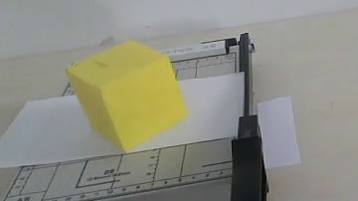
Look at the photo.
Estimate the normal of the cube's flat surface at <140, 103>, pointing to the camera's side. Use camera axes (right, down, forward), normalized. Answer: [0.55, 0.30, -0.78]
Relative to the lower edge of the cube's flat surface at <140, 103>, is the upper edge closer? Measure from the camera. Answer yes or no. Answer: Yes
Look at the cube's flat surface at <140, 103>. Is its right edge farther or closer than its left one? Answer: Farther
